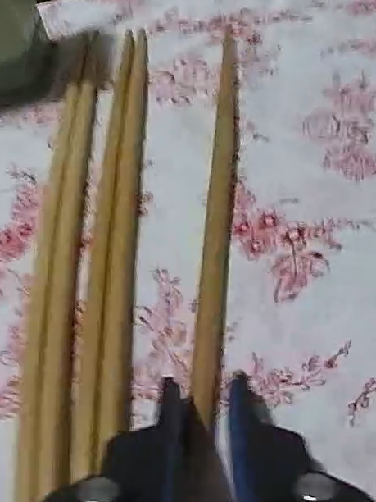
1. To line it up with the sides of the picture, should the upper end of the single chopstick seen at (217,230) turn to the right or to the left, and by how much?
turn it 5 degrees left
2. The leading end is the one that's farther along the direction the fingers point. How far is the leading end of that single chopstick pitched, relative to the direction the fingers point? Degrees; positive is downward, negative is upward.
-41
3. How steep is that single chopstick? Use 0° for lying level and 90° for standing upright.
0 degrees
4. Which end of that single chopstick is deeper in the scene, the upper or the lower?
upper
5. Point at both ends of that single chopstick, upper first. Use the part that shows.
(233,30) and (200,431)
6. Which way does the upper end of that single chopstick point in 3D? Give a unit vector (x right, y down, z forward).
x=0.10, y=-0.80, z=0.59
